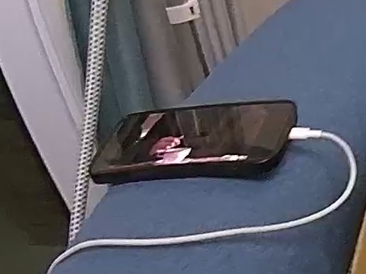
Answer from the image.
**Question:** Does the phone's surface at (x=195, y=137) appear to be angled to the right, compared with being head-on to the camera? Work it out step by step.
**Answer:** Normal (right, down, forward): [-0.30, -0.78, -0.54]
Result: No

